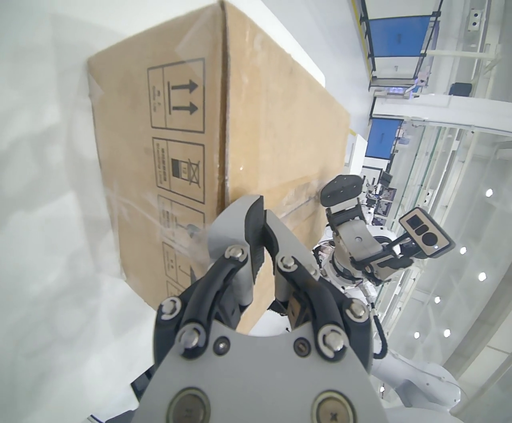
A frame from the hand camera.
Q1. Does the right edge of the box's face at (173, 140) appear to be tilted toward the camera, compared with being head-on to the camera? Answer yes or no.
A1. Yes

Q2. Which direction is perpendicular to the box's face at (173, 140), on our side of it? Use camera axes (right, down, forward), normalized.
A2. [-0.55, 0.27, -0.79]

